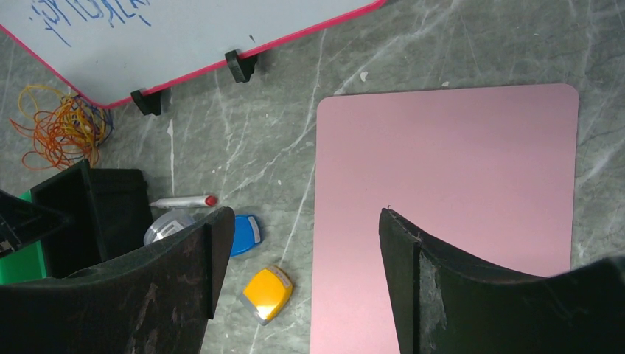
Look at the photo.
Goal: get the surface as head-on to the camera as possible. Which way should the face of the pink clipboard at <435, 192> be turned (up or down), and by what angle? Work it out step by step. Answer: Normal (right, down, forward): [-0.42, 0.01, -0.91]
Result: Turn it up by 3°
